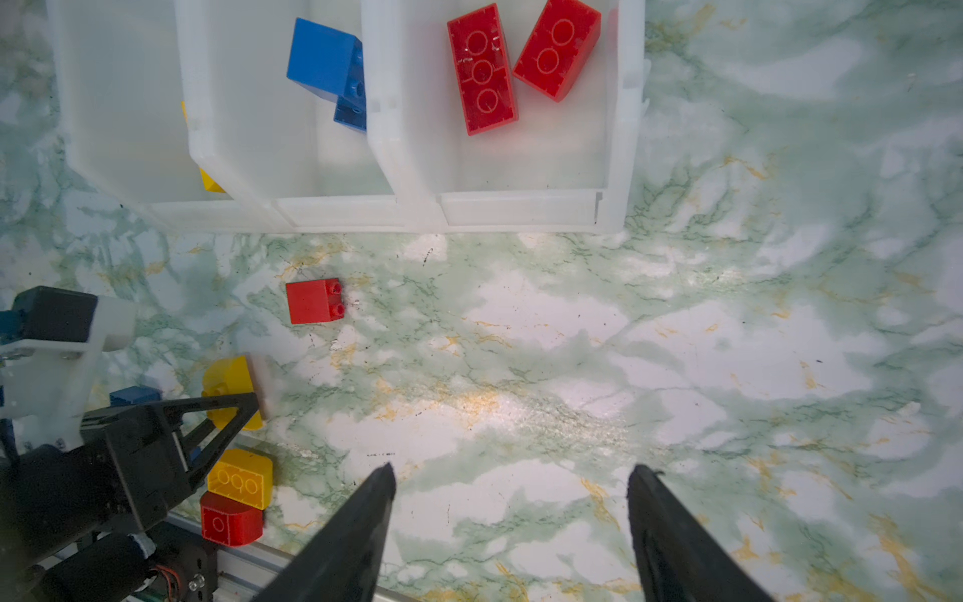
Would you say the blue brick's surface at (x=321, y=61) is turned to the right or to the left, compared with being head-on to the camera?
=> To the left.
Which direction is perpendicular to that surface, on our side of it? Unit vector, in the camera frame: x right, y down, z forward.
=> x=-0.26, y=0.15, z=-0.95
